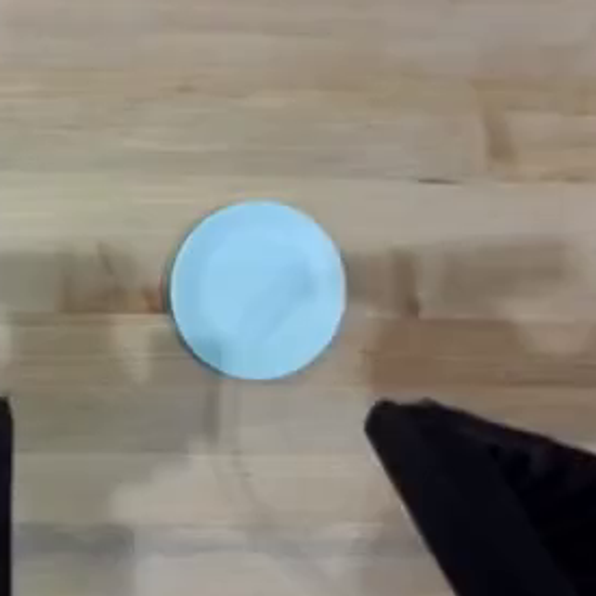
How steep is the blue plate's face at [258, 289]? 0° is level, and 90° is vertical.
1 degree
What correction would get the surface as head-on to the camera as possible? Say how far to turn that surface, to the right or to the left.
turn it to the left by 20 degrees
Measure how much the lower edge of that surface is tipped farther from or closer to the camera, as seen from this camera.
closer to the camera by 3 degrees
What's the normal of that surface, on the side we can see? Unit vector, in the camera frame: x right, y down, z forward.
(0.38, -0.04, -0.93)
